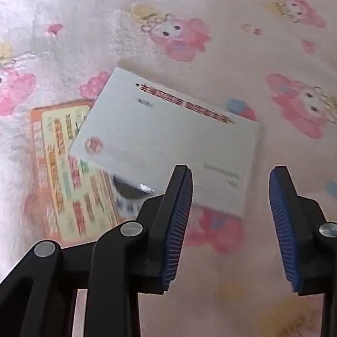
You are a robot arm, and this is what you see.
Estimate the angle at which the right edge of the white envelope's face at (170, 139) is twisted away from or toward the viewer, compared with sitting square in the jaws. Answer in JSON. {"direction": "away", "degrees": 17}
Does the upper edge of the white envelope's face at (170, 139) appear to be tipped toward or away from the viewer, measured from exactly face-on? away
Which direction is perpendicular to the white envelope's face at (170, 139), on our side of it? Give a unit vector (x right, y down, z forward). [0.14, -0.39, -0.91]
